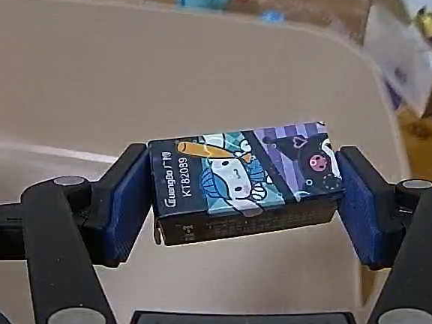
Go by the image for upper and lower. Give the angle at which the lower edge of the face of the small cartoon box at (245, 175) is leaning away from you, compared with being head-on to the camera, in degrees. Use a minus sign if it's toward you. -34
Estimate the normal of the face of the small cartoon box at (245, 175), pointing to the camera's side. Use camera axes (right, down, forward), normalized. [0.01, -0.58, -0.82]
